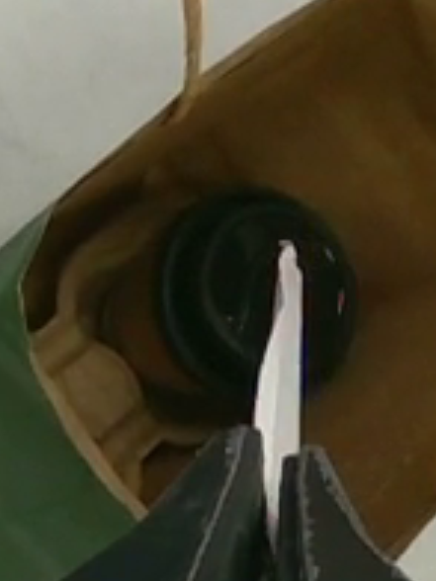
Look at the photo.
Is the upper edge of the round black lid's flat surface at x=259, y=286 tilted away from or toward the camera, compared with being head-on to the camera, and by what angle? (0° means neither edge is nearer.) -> Away by 14 degrees.
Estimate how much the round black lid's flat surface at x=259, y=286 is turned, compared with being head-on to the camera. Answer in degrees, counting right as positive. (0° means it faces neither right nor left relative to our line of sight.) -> 23
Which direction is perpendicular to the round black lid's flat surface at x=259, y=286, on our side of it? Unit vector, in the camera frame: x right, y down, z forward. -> [0.35, -0.22, -0.91]
